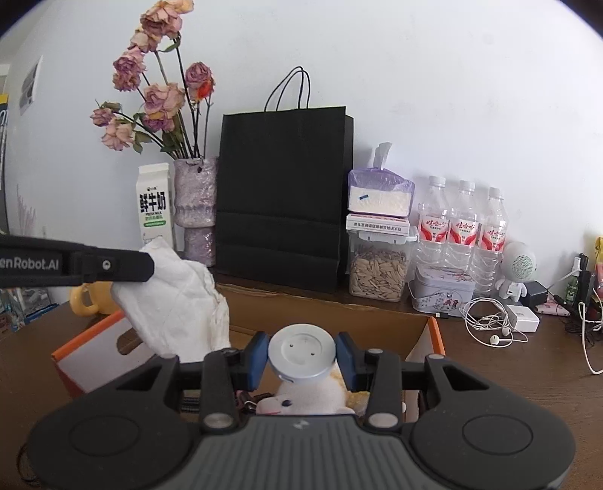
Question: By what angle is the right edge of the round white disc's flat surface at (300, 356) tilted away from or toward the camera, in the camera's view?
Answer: Toward by 4 degrees.

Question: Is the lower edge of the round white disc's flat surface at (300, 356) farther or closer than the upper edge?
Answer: Closer.

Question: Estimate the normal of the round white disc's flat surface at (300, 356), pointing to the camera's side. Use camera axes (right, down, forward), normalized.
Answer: (-0.06, -0.70, -0.71)

